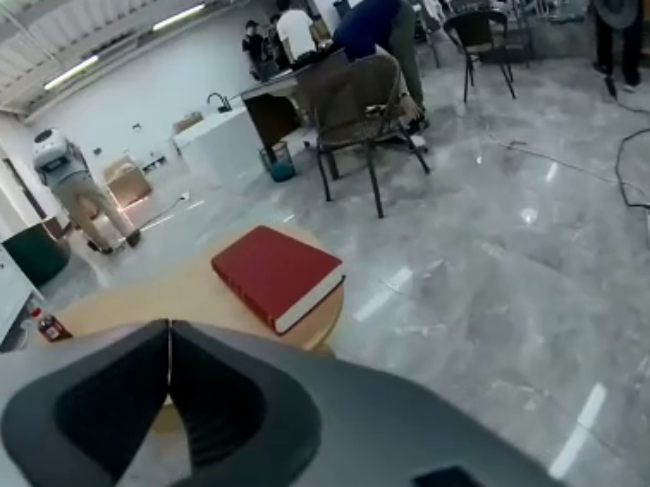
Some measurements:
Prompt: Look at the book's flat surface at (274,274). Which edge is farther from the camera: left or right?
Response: the left edge

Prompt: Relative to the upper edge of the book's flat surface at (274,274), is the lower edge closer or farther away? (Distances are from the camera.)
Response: closer

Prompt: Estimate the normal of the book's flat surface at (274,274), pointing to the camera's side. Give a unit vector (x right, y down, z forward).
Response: (-0.22, -0.75, -0.62)

